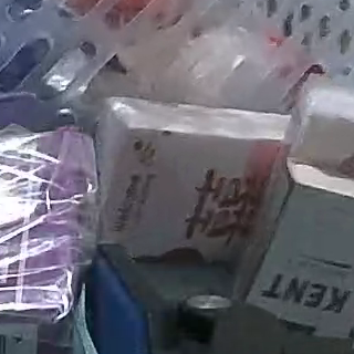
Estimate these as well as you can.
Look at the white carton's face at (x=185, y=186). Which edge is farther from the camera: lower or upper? Lower
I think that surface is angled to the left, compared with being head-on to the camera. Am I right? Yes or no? No
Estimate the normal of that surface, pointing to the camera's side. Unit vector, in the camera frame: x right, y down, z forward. (0.24, 0.52, -0.82)
